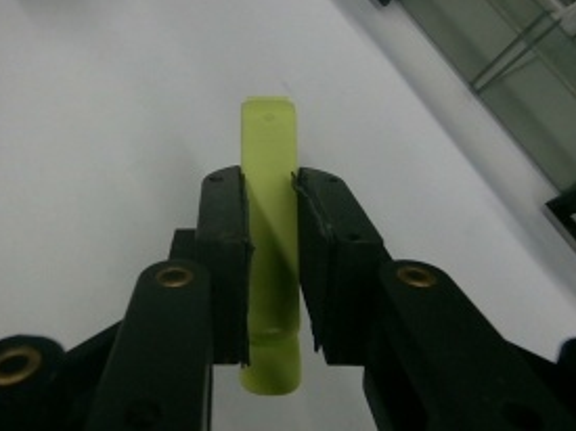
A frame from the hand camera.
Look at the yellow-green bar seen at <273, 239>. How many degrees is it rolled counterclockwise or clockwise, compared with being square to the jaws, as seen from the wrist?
1° counterclockwise
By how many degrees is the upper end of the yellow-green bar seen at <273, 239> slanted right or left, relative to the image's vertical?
2° left
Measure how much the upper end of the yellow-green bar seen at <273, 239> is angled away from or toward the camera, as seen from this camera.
6° away from the camera
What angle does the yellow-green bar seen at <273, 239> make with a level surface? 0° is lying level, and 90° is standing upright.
7°
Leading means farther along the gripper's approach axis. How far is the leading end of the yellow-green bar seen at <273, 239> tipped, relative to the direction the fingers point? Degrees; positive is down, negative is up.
-59
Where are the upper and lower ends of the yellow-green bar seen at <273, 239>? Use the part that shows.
<267, 96> and <279, 394>
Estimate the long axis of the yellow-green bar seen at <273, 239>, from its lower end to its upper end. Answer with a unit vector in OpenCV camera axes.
(-0.04, -0.99, 0.15)
